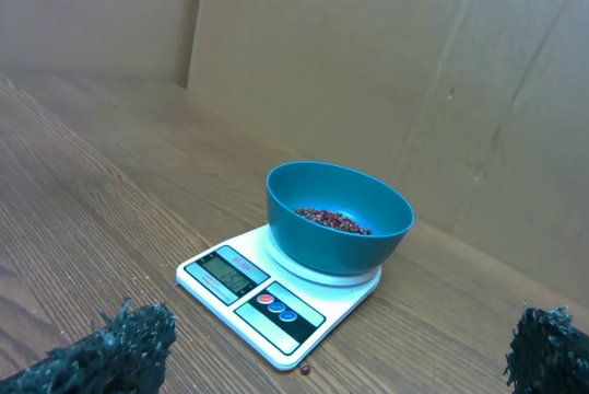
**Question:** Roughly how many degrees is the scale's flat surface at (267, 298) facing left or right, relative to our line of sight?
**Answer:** 7° right

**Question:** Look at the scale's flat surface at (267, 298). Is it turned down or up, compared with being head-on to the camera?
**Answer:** Up

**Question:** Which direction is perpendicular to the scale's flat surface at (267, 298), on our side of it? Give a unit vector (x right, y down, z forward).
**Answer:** [0.15, -0.84, -0.52]

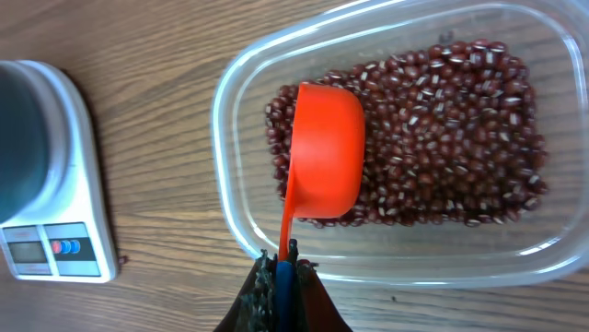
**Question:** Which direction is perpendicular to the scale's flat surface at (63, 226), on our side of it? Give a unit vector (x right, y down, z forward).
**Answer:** [-0.34, 0.16, -0.93]

